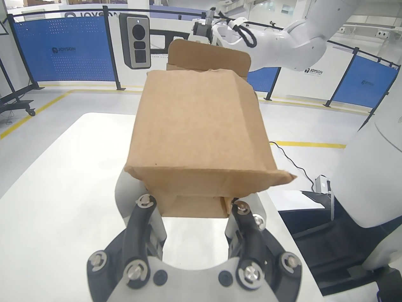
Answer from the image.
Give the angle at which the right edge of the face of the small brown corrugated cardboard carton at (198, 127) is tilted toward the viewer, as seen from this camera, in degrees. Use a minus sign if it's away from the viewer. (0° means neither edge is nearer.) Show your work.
Normal (right, down, forward): (0.05, -0.59, -0.81)
Result: -3
